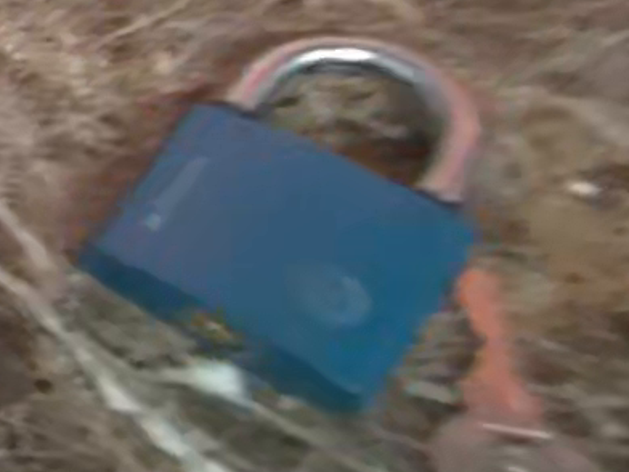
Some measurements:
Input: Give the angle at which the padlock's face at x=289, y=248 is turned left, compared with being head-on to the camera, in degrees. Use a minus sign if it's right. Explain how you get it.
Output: Normal (right, down, forward): (0.21, -0.43, -0.88)
Result: -13
